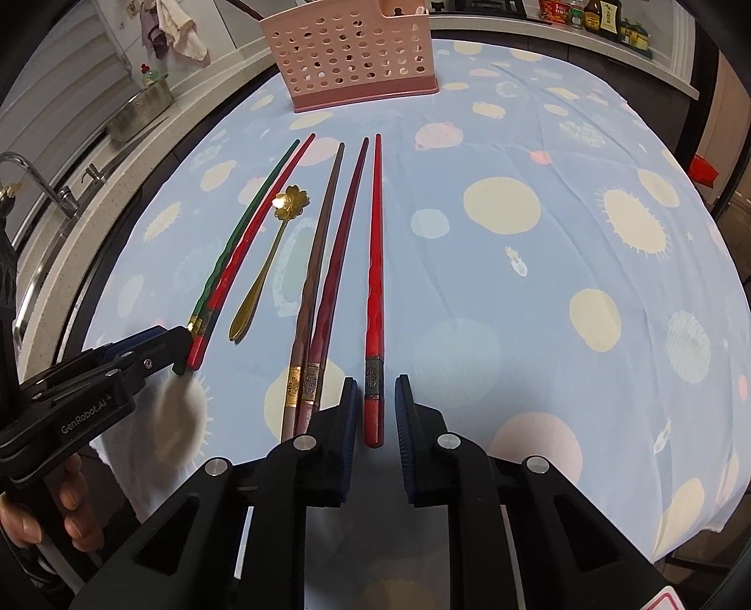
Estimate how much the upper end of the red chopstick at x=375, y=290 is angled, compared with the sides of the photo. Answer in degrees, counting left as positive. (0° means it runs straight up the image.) -1
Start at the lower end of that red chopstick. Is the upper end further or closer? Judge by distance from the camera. further
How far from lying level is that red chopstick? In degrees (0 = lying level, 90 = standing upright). 1°
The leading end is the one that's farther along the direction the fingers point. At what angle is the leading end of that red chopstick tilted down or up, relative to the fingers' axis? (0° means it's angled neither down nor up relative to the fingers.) up by 48°
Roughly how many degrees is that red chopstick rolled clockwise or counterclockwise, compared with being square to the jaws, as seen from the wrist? clockwise by 1°
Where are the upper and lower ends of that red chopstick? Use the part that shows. x=378, y=133 and x=373, y=448
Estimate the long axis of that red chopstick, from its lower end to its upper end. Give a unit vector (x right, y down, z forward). (0.02, -0.87, 0.49)
